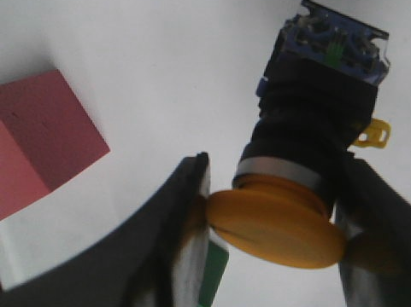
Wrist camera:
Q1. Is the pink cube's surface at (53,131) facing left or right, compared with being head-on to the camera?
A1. Right

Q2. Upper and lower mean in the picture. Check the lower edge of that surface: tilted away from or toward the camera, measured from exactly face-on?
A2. Toward

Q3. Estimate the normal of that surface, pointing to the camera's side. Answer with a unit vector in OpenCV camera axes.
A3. x=0.85, y=-0.34, z=-0.40

